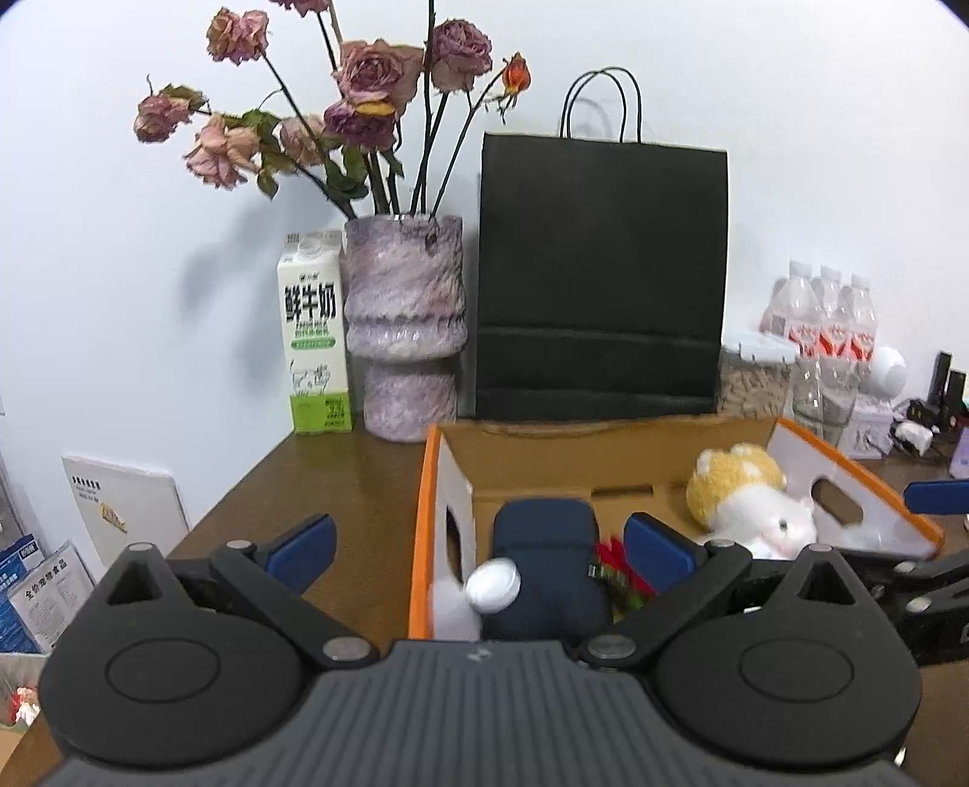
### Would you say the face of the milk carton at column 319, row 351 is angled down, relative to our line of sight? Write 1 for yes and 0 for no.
1

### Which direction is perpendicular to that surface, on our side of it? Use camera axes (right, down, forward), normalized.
[0.18, 0.30, -0.94]

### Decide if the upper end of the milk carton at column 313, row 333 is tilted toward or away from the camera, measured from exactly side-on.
Toward.

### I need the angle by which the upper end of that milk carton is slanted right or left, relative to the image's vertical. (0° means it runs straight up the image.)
5 deg left.

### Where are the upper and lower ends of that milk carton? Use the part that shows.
column 307, row 232 and column 325, row 433

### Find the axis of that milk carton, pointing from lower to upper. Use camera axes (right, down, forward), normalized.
[-0.01, -0.96, -0.30]

